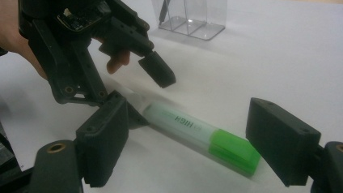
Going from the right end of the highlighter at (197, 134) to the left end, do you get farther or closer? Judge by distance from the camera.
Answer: farther
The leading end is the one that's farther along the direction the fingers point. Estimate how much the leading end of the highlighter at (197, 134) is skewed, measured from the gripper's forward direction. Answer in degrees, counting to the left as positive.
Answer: 53
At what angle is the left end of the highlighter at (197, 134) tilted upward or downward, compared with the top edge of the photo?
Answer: 28° up
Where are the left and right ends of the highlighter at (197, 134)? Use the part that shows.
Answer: (145, 107) and (257, 166)
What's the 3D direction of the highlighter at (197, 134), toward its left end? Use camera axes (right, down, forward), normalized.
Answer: x=-0.79, y=-0.35, z=0.50
